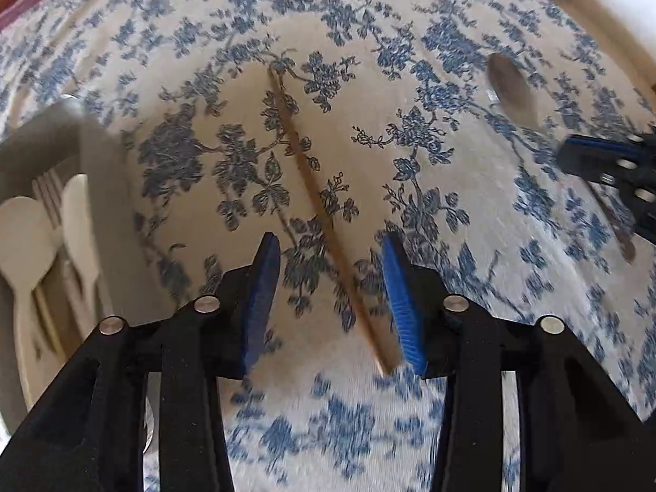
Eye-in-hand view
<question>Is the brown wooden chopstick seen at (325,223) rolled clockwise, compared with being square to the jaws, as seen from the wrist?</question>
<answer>No.</answer>
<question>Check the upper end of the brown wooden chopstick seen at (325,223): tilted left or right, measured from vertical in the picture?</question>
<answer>Left.</answer>
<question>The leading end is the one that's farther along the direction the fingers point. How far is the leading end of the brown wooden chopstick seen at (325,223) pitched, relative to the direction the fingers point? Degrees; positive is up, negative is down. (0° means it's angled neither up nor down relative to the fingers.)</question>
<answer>45</answer>
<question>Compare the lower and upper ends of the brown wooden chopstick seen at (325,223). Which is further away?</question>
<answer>Upper.</answer>
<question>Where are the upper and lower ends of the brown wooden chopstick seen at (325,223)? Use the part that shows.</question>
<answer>(268,68) and (386,375)</answer>
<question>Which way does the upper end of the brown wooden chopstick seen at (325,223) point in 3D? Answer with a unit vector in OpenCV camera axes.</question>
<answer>x=-0.34, y=-0.91, z=0.24</answer>
